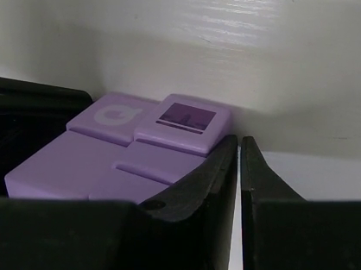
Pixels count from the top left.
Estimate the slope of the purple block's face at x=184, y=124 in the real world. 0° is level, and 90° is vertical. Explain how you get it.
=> Normal (right, down, forward): x=-0.01, y=-0.79, z=-0.61
Up: x=-0.40, y=0.53, z=-0.75
Result: 87°
